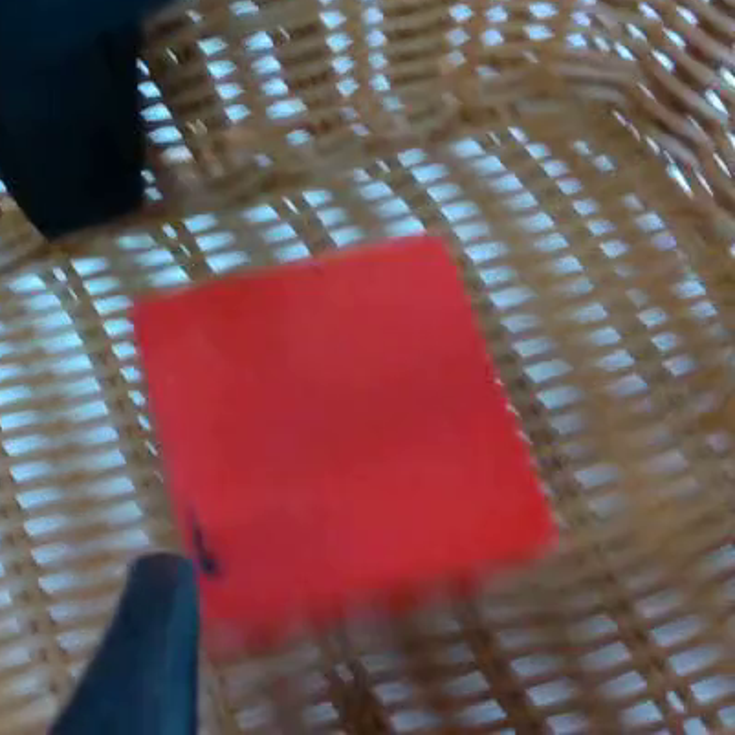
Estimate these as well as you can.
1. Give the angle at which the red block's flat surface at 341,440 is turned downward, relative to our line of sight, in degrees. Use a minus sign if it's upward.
-15
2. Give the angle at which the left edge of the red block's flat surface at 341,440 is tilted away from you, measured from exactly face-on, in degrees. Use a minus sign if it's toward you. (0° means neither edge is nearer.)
-6
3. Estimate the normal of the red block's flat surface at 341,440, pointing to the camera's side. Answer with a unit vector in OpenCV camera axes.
[0.13, -0.31, -0.94]
